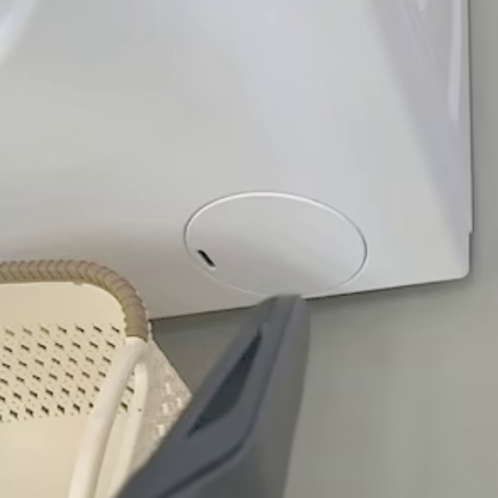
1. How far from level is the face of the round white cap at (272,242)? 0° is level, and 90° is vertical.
90°
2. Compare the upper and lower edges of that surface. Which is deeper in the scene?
lower
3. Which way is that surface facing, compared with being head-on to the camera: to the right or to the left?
left
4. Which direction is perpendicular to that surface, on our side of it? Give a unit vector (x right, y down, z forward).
x=-0.13, y=0.80, z=-0.58
